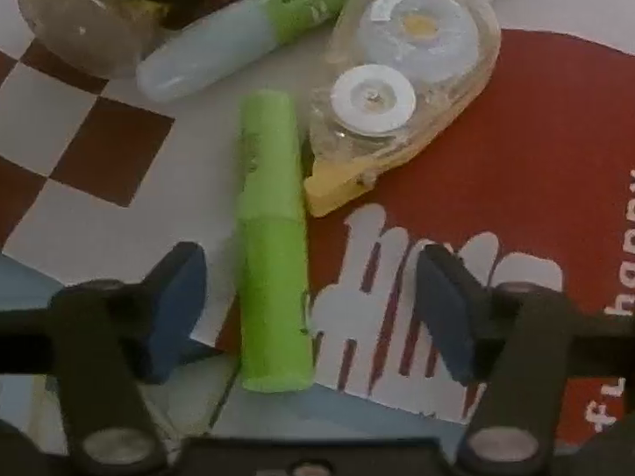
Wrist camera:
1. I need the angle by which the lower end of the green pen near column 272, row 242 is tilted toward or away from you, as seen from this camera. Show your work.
Ends: lower column 275, row 393; upper column 271, row 90
Axis, upper to lower (right, down, forward): x=0.04, y=0.93, z=-0.35
Result: 22 degrees toward.
